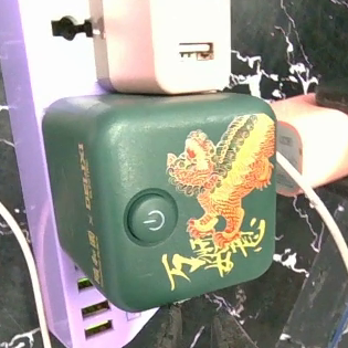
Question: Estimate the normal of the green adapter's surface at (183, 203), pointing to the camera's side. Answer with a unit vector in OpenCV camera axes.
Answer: x=0.43, y=0.17, z=-0.89

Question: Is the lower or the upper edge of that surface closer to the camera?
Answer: upper

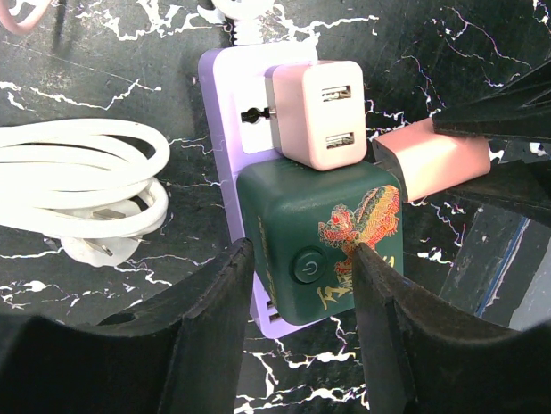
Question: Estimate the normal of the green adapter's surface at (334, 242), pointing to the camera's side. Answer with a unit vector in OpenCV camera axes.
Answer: x=0.28, y=0.29, z=-0.91

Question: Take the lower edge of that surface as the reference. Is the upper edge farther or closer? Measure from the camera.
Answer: closer

